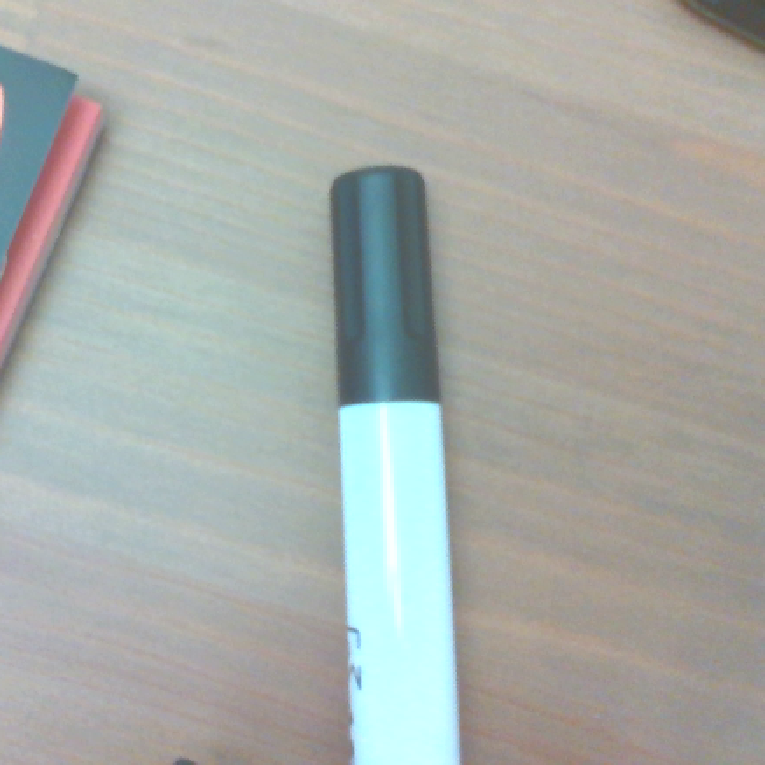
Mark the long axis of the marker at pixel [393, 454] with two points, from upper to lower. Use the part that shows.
[374, 168] and [415, 764]
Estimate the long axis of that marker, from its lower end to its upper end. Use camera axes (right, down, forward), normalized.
x=-0.06, y=-1.00, z=0.08
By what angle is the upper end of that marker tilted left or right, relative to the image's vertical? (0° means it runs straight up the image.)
Left by 4 degrees.
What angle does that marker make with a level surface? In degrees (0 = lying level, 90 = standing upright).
1 degree.
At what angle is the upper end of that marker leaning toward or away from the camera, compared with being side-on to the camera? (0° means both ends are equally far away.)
Away from the camera by 1 degree.
